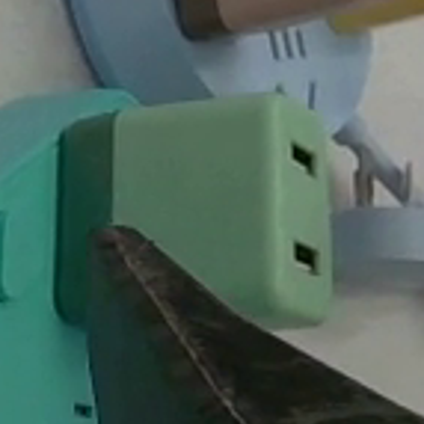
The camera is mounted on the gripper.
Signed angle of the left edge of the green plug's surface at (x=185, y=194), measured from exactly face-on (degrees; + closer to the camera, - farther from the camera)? -21
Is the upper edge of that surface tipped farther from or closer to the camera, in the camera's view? farther from the camera
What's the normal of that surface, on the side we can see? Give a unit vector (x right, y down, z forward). [-0.33, -0.16, -0.93]
